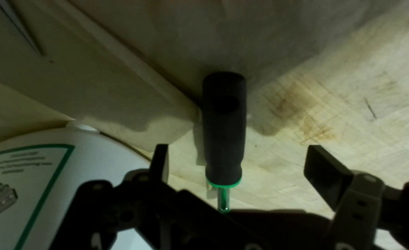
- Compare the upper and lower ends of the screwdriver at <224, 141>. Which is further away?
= lower
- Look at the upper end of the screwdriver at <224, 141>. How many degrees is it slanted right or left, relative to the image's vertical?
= 1° left
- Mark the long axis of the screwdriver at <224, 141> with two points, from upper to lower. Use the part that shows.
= <223, 71> and <225, 213>
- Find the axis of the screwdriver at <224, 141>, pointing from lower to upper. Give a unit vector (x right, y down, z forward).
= x=-0.07, y=-0.66, z=-0.75
